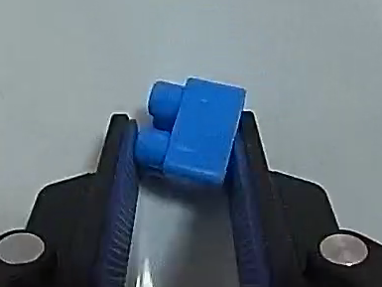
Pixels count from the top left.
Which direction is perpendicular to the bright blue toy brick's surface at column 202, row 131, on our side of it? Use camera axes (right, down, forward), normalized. (-0.04, -0.37, -0.93)
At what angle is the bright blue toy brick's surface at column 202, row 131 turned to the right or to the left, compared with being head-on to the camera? to the left by 1°
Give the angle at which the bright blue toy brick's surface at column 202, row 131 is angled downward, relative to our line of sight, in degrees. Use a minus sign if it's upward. -23
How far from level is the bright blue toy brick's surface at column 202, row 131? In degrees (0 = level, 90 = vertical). 6°
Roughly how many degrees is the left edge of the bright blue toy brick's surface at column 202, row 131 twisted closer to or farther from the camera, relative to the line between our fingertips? farther from the camera by 4°
